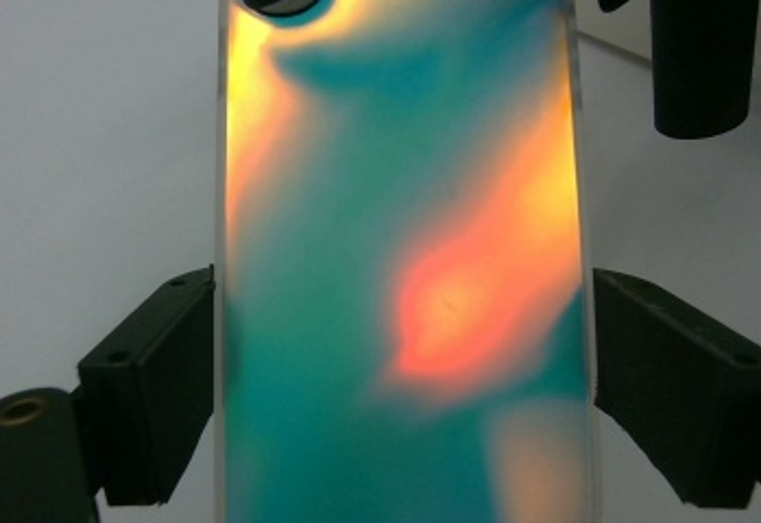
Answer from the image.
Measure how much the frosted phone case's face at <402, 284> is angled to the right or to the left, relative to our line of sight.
6 degrees to the right

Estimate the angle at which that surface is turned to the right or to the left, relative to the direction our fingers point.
1 degree to the right

